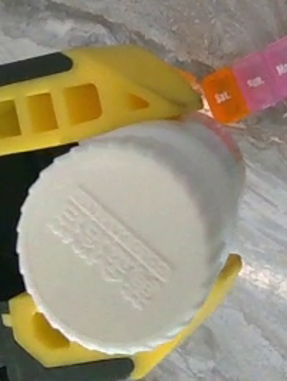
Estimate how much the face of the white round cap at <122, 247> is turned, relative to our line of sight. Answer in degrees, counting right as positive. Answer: -15
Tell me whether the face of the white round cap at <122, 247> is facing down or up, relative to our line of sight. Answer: down
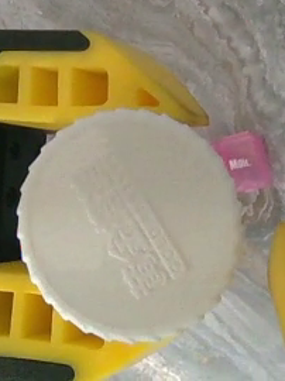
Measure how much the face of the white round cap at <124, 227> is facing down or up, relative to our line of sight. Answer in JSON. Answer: {"direction": "down", "degrees": 4}
